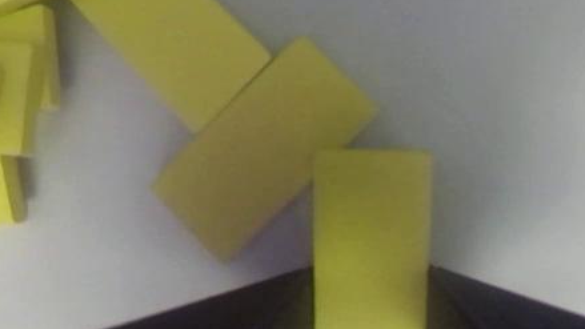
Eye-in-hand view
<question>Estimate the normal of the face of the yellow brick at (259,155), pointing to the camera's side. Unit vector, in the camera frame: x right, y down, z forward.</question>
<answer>(-0.08, -0.02, -1.00)</answer>
